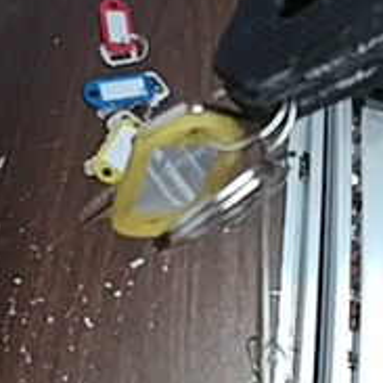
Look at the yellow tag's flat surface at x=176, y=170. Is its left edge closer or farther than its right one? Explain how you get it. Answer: Normal (right, down, forward): x=-0.31, y=-0.27, z=-0.91
Result: Farther
